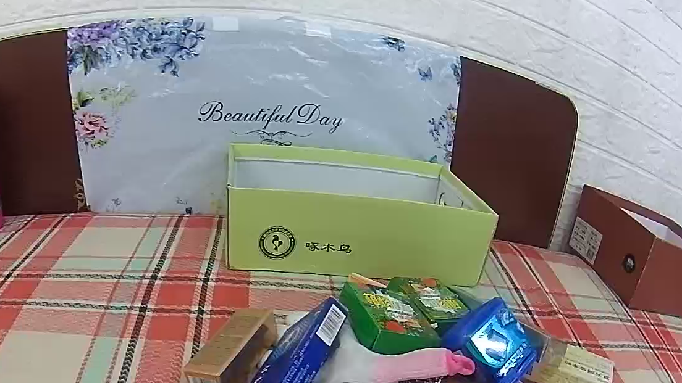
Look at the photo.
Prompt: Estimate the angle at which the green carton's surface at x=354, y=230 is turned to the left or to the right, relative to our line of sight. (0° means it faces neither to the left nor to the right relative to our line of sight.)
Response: Right by 13 deg.

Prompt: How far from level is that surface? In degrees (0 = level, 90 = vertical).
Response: 89 deg.

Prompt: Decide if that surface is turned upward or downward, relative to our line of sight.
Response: Down.

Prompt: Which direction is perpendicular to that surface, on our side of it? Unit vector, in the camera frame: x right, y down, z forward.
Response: (0.18, 0.37, -0.91)

